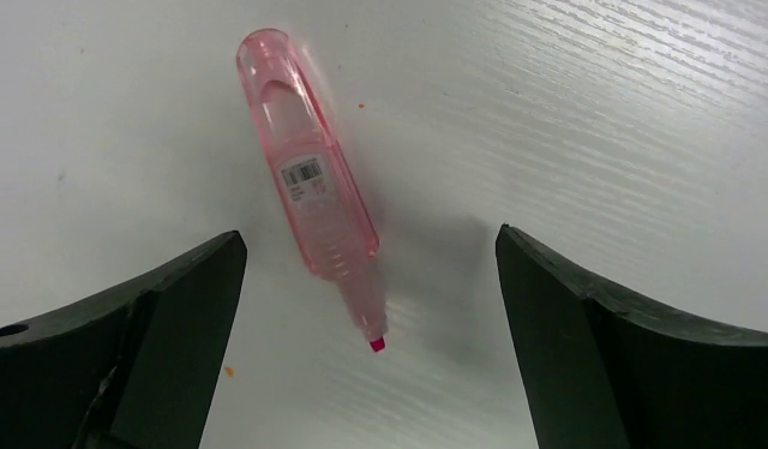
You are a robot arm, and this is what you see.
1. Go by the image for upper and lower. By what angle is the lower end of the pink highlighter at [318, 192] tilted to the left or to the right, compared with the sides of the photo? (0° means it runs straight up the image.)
to the right by 23°
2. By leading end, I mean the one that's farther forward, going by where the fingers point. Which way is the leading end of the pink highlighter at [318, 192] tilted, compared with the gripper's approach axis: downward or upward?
upward
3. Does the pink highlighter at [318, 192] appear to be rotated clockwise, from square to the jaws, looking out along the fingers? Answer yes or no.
no
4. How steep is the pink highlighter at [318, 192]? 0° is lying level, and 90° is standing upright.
0°
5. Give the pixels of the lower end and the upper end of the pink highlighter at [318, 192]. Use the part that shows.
[384, 348] and [252, 32]
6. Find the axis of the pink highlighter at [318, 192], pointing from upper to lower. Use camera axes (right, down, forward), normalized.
[0.37, 0.91, 0.20]
